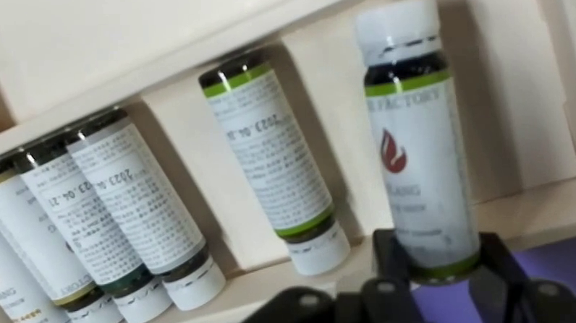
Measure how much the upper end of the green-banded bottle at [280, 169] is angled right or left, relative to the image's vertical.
left by 25 degrees
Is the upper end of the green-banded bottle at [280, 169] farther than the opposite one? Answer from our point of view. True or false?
false
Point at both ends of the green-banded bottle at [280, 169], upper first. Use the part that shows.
[230, 60] and [327, 272]
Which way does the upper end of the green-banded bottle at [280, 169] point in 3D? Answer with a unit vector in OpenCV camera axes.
[-0.39, -0.89, -0.24]
